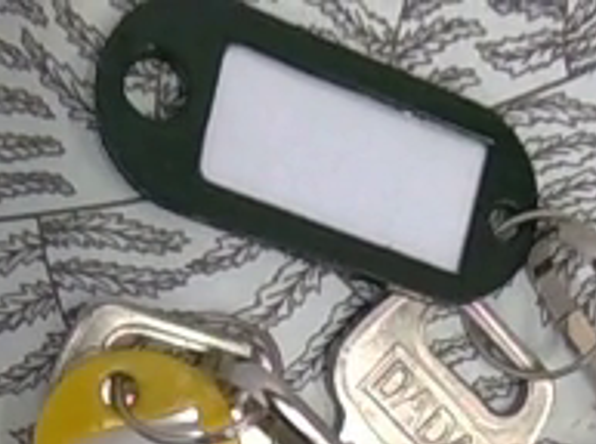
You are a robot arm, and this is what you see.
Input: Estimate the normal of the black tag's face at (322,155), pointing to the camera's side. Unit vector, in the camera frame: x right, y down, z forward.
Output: x=0.20, y=-0.17, z=-0.97
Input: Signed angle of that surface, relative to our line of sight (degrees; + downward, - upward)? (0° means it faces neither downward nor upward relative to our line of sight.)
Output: -13
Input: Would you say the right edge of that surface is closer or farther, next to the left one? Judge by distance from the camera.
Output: Farther
